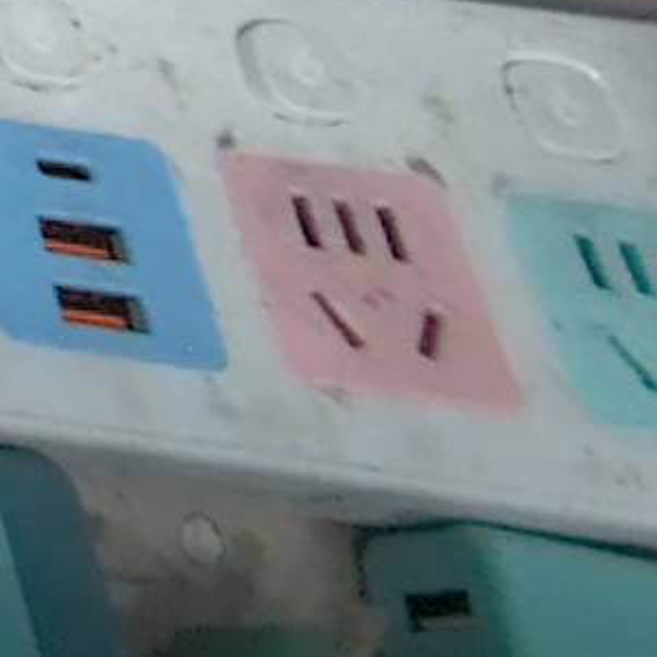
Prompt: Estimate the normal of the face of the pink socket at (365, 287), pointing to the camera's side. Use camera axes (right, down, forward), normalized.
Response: (0.63, -0.28, -0.73)

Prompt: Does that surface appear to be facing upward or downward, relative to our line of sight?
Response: up

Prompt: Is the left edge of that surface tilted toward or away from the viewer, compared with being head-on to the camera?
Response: toward

